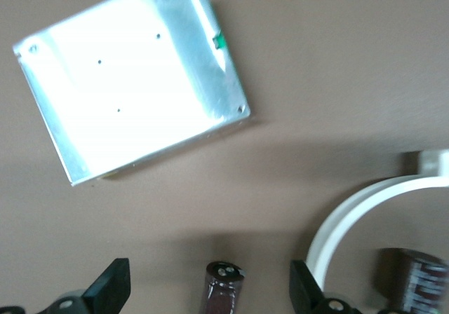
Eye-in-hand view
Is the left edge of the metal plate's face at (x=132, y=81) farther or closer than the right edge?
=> Farther.
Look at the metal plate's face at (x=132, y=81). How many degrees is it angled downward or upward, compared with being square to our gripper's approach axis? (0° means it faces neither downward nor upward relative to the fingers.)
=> 1° down.
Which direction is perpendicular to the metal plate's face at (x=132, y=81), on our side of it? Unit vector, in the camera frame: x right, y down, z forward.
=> x=-0.08, y=0.05, z=-1.00
